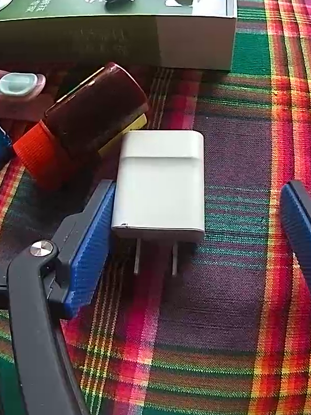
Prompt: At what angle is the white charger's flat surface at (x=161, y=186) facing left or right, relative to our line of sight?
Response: 7° left

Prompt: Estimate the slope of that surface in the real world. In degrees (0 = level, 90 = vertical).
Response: 2°

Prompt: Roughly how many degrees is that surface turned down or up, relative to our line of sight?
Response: 21° up

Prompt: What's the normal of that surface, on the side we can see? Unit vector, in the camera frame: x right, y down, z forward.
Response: [-0.13, -0.30, -0.95]

